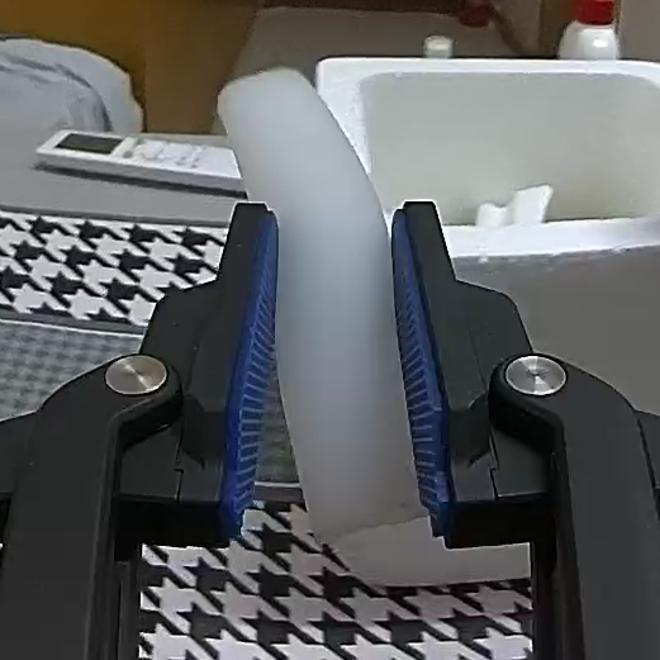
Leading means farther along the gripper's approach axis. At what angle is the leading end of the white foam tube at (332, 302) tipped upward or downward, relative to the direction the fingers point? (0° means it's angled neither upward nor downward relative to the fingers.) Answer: Up by 28 degrees
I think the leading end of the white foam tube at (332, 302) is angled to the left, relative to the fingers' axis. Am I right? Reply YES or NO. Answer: YES
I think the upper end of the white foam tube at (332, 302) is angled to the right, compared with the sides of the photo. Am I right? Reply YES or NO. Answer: NO
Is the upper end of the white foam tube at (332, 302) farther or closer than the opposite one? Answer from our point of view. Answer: Farther
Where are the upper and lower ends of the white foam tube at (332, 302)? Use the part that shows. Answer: (291, 67) and (376, 533)
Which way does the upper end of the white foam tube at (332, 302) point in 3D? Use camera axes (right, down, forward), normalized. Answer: (-0.16, -0.90, 0.40)
